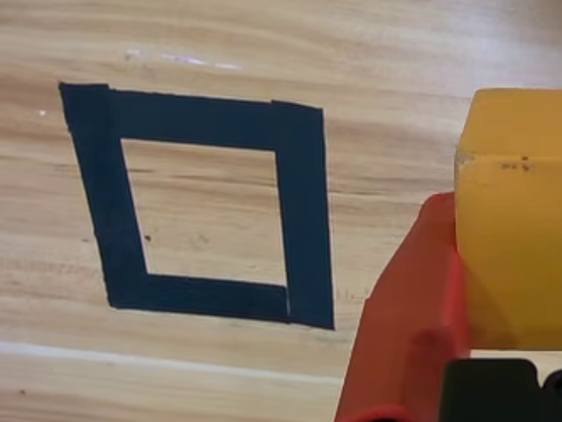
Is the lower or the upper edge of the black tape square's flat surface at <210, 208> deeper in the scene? the lower edge
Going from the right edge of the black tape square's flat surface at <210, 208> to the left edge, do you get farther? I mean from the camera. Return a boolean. true
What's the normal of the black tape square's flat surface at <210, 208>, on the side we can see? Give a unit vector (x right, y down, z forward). (-0.38, 0.46, -0.80)
